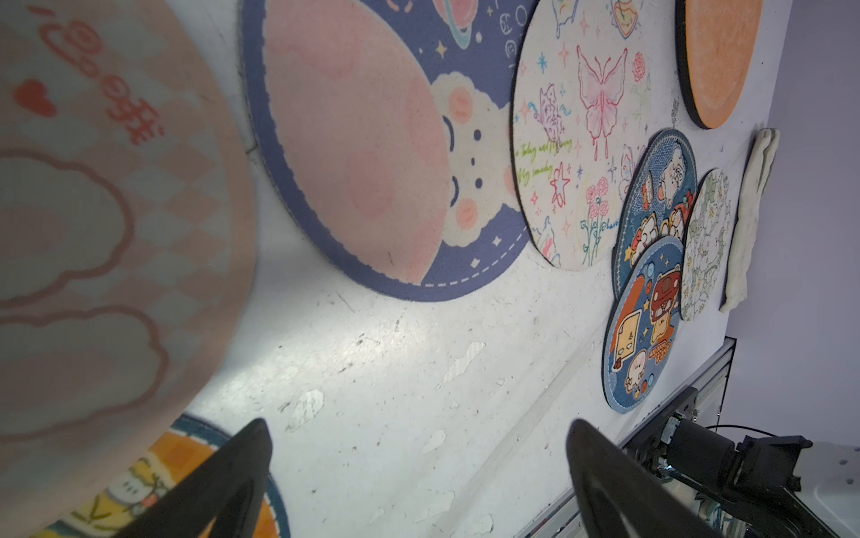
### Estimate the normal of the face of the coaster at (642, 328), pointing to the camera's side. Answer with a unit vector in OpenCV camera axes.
x=0.56, y=0.20, z=-0.80

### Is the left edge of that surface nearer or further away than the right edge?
Nearer.

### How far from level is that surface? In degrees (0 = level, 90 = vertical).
1 deg.

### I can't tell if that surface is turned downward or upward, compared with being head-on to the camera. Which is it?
Downward.

